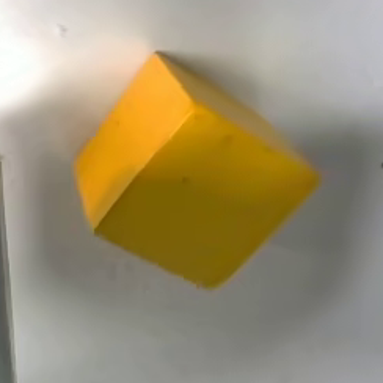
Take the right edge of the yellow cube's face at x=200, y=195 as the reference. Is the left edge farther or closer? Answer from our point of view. Closer.
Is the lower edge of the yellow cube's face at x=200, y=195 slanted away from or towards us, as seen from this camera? Away.
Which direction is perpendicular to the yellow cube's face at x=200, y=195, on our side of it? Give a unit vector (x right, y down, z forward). (0.27, 0.49, -0.83)
